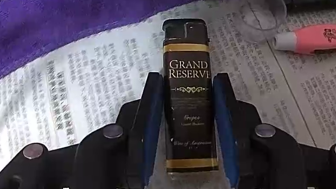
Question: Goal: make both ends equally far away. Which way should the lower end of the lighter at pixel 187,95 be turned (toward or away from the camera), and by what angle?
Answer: turn it 14 degrees away from the camera

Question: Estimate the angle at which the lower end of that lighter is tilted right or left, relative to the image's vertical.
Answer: 3 degrees right

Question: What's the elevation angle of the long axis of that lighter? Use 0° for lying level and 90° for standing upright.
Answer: 3 degrees

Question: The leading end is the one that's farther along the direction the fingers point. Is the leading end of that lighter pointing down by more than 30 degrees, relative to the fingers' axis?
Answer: no

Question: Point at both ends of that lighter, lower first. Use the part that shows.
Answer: 191,172 and 183,18

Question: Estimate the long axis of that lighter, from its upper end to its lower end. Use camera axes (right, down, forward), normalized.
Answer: (0.02, 0.97, -0.23)

